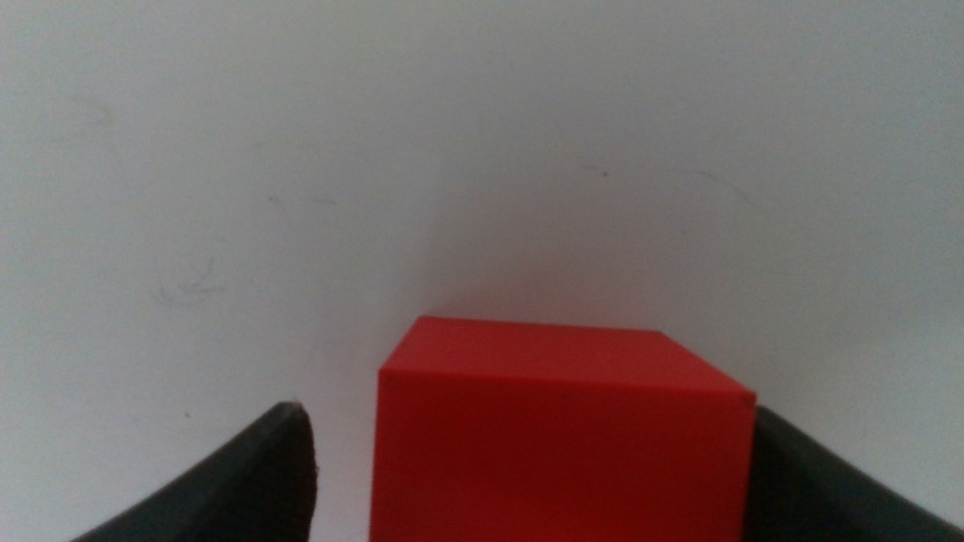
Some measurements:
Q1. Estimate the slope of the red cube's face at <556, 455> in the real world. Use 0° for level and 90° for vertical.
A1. 2 deg

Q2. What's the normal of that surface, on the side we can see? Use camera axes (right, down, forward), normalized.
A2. [0.03, 0.06, -1.00]

